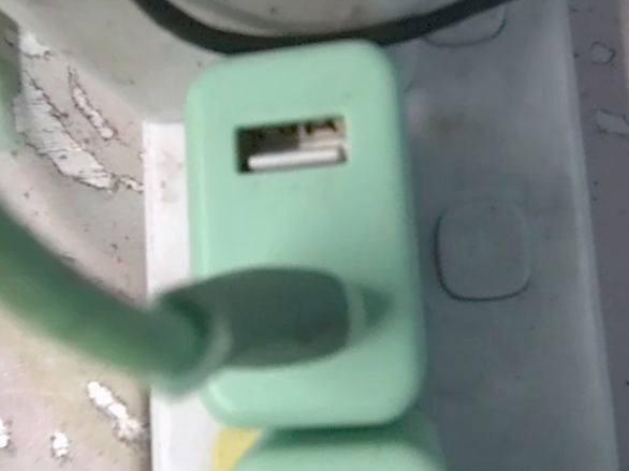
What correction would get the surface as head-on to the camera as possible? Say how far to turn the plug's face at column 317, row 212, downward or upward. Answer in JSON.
{"turn": "down", "degrees": 10}
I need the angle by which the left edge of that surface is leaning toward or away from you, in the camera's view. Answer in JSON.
{"direction": "away", "degrees": 3}
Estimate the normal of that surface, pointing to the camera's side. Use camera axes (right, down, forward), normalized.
(-0.05, -0.14, -0.99)
